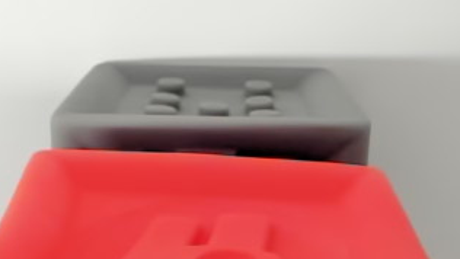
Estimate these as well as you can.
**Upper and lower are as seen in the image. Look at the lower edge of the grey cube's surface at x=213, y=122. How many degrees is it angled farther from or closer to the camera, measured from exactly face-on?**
76° closer to the camera.

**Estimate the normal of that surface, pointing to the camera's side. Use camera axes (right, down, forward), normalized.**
[0.06, -0.97, -0.25]

